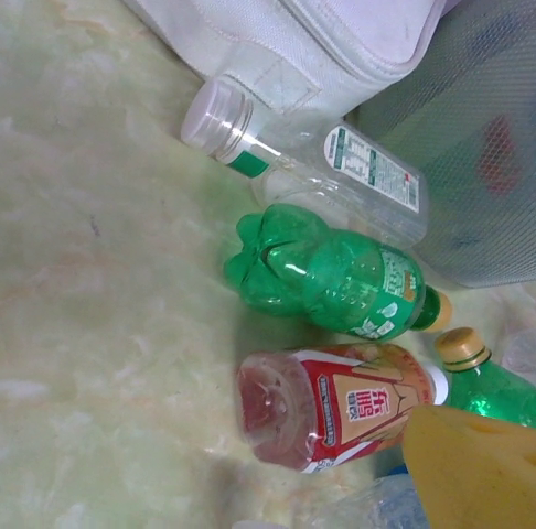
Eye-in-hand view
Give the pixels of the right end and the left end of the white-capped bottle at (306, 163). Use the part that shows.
(434, 218) and (187, 112)
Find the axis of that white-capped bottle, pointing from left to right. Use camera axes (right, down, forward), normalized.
(0.87, 0.32, 0.37)
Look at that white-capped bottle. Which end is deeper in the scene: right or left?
the right end
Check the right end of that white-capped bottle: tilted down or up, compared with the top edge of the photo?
down
